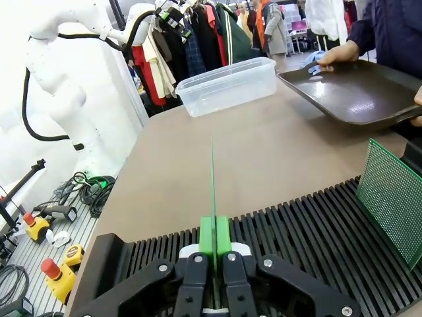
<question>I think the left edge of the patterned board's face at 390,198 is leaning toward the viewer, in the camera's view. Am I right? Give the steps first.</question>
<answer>Normal (right, down, forward): (-1.00, 0.09, -0.03)
Result: No.</answer>
